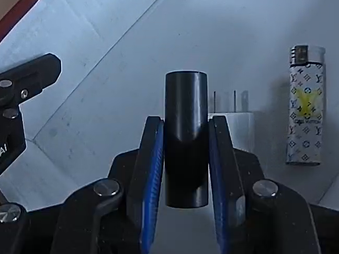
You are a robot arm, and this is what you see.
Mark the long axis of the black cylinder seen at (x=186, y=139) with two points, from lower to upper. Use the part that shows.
(x=186, y=208) and (x=187, y=70)
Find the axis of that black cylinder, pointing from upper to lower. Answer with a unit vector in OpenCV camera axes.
(-0.01, 1.00, -0.03)
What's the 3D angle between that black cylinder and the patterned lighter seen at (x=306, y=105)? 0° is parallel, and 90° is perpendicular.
11°
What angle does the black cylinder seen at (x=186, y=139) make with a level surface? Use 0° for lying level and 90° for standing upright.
9°
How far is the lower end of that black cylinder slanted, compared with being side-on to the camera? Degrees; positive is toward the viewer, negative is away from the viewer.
0
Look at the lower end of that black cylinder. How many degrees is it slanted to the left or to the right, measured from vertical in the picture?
0°
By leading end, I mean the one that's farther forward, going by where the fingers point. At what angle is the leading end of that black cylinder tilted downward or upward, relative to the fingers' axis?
up by 58°
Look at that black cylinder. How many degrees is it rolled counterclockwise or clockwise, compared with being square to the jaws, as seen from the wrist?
0°
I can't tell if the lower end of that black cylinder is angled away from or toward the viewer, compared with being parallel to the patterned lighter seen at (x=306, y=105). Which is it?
away
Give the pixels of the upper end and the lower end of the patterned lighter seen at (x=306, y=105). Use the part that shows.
(x=306, y=45) and (x=304, y=166)
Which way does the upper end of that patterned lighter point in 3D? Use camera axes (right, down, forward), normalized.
(0.15, -0.97, 0.18)
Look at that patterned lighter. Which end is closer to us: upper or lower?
lower
